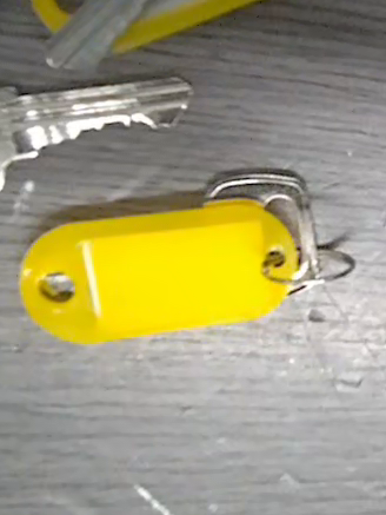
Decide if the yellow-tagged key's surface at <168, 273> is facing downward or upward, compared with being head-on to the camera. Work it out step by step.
Normal (right, down, forward): x=-0.10, y=0.36, z=-0.93
Result: downward
